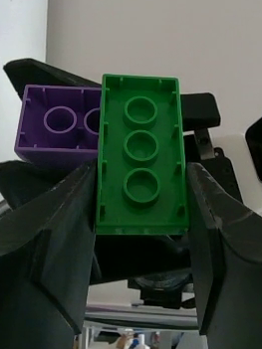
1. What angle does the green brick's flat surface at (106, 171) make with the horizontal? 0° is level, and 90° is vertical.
85 degrees.
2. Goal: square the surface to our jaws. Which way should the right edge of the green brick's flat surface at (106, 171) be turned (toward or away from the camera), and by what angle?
Turn it 8 degrees toward the camera.
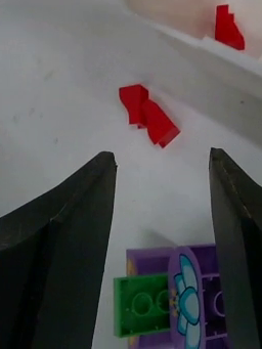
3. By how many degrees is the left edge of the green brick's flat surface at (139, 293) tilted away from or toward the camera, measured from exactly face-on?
17 degrees toward.
